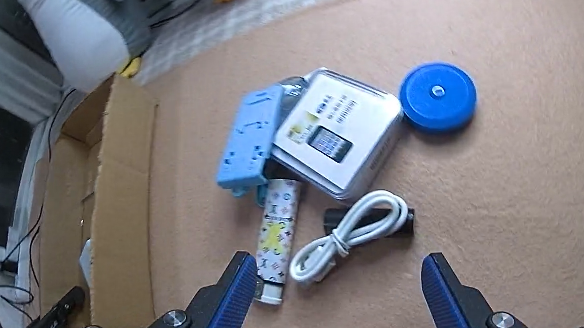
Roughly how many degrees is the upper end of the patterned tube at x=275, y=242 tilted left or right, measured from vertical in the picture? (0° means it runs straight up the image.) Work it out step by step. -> Ends: upper x=283, y=178; lower x=269, y=305
Result: 6° right
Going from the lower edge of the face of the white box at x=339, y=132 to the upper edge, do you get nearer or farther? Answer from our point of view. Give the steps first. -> Normal (right, down, forward): [-0.46, -0.33, -0.82]
Result: Farther
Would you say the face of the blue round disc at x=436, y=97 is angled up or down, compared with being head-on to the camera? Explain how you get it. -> Normal (right, down, forward): [-0.45, -0.32, -0.83]
Result: Up
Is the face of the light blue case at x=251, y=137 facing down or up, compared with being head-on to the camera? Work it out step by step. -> Normal (right, down, forward): [-0.50, -0.51, -0.70]
Result: Up
